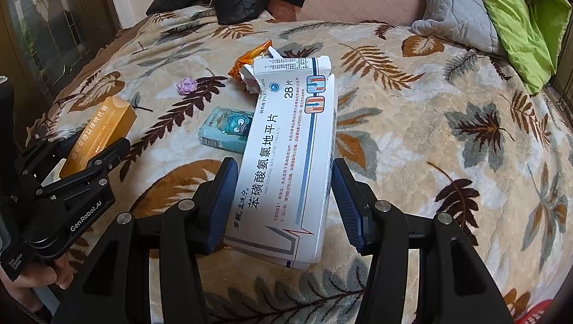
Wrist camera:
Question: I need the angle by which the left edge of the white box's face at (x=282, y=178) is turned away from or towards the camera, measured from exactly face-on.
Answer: 15 degrees away from the camera

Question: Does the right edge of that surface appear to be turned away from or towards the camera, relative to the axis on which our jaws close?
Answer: Towards the camera

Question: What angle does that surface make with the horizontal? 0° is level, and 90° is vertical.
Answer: 20 degrees

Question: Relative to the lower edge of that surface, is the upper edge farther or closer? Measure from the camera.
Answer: Farther

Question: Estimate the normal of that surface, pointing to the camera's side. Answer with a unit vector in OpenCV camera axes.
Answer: x=-0.24, y=-0.31, z=-0.92

